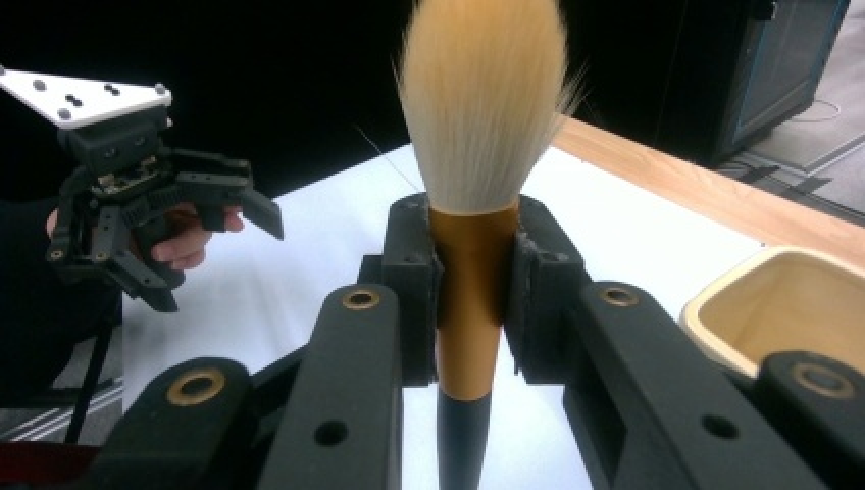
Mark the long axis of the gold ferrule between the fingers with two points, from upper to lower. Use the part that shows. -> (476, 202) and (462, 399)
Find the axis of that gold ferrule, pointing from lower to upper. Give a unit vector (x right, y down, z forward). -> x=0.02, y=-0.89, z=-0.46
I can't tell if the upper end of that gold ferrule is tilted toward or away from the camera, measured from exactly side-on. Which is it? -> toward the camera
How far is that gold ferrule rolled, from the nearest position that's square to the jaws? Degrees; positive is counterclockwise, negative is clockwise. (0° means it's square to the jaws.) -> -1
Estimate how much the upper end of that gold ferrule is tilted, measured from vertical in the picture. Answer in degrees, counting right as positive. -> 4
